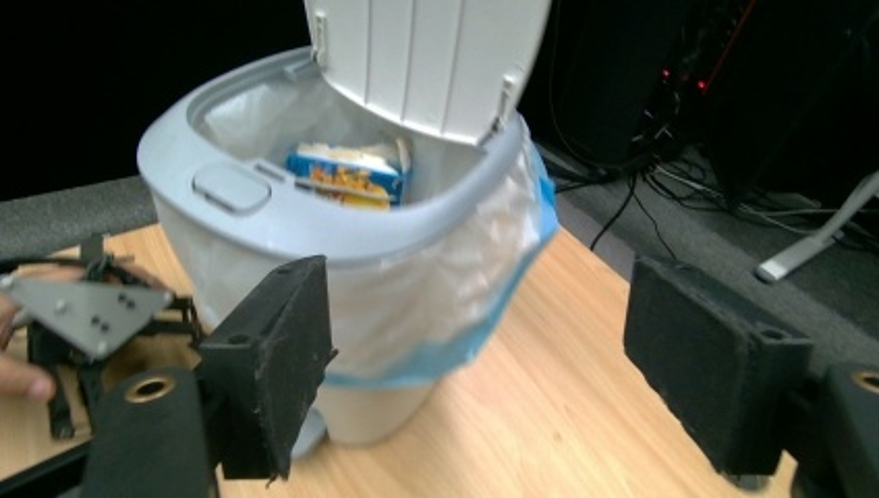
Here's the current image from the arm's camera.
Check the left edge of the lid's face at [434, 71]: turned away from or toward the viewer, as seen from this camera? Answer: Away.
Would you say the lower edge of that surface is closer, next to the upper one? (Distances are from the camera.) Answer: No.
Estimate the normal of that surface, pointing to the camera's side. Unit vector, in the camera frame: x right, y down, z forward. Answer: x=-0.50, y=0.53, z=-0.69
